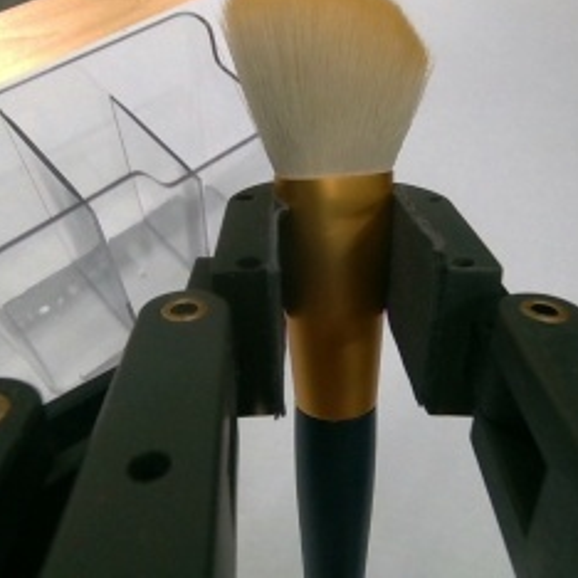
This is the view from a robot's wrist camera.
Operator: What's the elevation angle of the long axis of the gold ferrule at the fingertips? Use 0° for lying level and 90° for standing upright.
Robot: 41 degrees
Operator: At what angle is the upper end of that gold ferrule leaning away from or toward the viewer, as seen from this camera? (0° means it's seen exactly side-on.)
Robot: Toward by 11 degrees
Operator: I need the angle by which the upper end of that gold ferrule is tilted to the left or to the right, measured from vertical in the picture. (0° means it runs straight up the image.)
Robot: Right by 2 degrees
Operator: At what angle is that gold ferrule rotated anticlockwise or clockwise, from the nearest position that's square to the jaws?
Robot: Clockwise by 1 degree
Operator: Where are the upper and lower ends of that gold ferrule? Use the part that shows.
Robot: <340, 173> and <334, 419>
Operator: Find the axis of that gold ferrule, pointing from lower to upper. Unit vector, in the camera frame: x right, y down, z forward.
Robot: (0.01, -0.98, -0.18)
